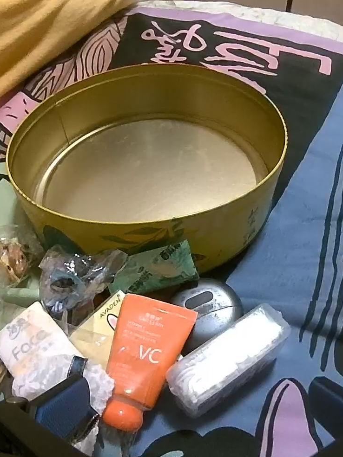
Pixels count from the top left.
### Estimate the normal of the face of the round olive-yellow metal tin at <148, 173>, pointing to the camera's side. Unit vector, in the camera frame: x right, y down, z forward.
[-0.04, -0.62, -0.78]

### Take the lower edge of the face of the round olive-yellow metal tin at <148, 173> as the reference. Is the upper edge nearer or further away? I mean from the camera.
Further away

